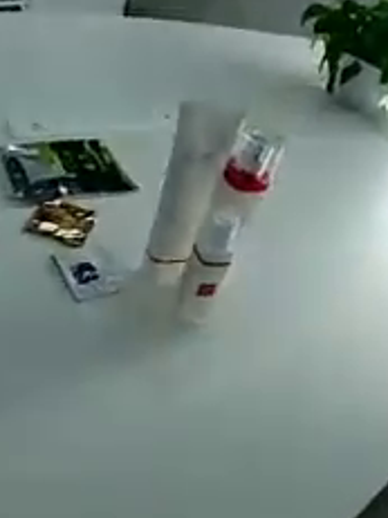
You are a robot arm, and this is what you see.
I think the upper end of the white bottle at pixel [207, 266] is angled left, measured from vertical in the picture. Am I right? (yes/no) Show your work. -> Ends: upper [225, 211]; lower [188, 321]
Result: no
